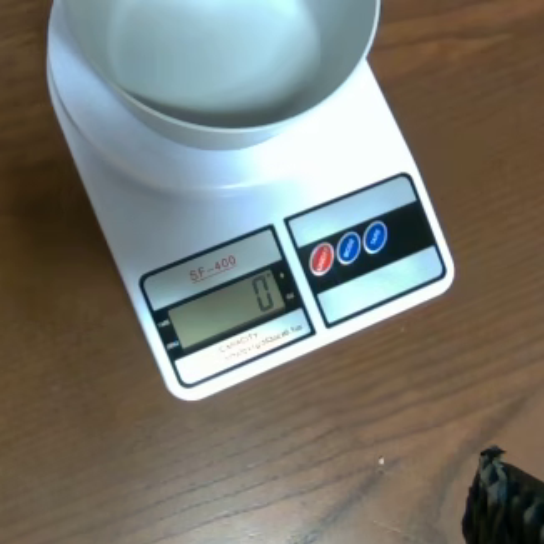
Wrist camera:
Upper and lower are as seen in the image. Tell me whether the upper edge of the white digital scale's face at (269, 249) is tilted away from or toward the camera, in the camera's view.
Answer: away
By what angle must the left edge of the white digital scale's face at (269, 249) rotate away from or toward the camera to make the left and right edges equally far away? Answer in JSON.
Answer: {"turn": "away", "degrees": 13}
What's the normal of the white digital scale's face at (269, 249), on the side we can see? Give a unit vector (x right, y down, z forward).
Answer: [0.23, -0.10, -0.97]
